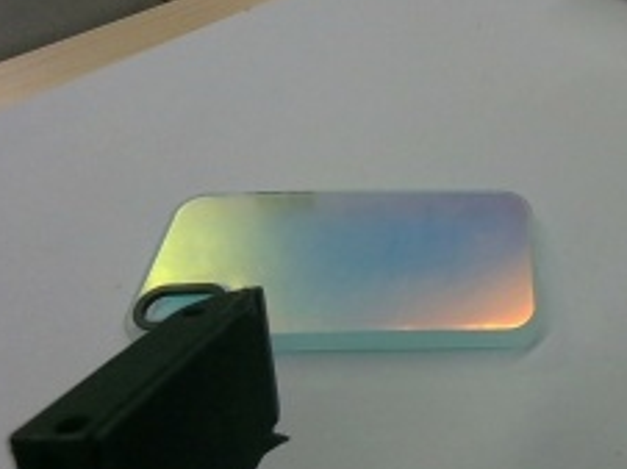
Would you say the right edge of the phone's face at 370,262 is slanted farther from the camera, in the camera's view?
no
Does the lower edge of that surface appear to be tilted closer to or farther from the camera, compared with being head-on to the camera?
closer
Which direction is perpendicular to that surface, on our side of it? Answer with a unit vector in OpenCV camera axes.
(-0.20, -0.70, -0.69)
